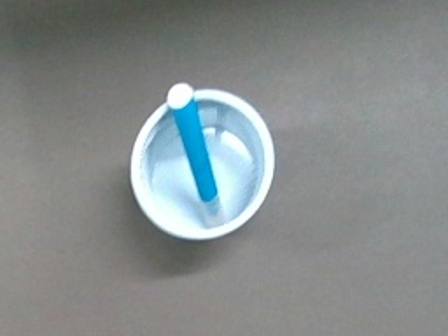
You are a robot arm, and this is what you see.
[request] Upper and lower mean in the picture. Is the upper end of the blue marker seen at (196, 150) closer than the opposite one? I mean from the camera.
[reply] Yes.
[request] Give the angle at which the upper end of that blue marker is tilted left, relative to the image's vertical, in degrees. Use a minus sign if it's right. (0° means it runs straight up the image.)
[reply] 16
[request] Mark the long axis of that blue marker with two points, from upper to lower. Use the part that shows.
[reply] (176, 84) and (215, 214)
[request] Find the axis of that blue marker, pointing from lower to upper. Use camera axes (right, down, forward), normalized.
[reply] (-0.18, -0.63, -0.75)
